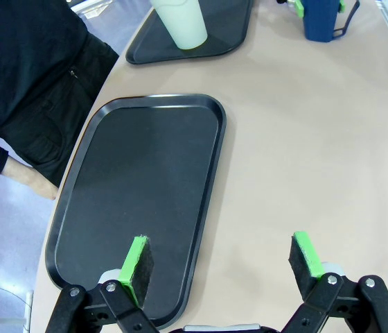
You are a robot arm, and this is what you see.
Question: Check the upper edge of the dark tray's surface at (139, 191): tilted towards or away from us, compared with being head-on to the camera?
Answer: away from us

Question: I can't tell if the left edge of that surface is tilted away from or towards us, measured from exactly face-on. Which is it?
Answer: away from us

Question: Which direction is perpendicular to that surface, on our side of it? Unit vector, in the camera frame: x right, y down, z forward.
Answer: x=-0.32, y=-0.41, z=-0.85

